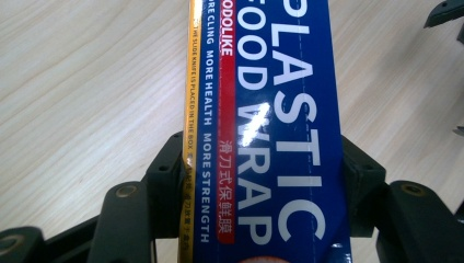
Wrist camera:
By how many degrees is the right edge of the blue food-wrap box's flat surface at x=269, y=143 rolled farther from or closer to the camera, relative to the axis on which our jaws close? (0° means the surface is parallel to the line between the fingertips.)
farther by 2 degrees

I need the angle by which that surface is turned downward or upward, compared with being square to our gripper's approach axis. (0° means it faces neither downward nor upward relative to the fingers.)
up by 33 degrees

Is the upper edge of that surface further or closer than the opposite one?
further

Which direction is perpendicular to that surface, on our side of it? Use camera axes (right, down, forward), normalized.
[0.04, -0.26, -0.96]

